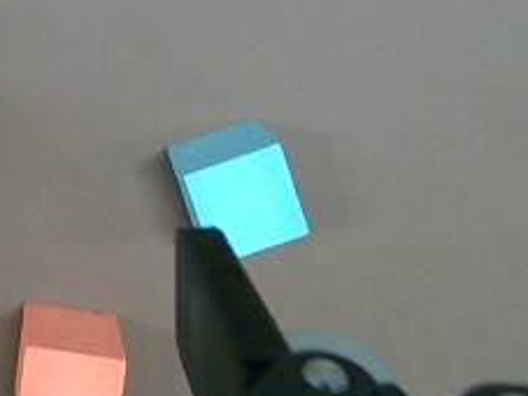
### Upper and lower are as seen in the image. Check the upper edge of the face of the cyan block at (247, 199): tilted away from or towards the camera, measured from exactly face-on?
Towards the camera

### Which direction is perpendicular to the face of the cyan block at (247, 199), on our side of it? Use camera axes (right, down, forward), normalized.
[0.17, 0.34, -0.92]

